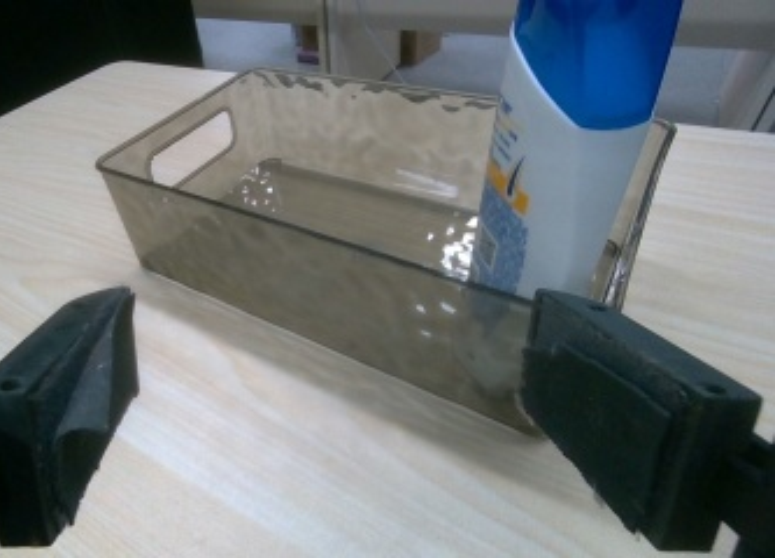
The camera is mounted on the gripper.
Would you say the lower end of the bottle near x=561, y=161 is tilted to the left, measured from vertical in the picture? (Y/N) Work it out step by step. Ends: lower x=523, y=296; upper x=606, y=1
Result: Y
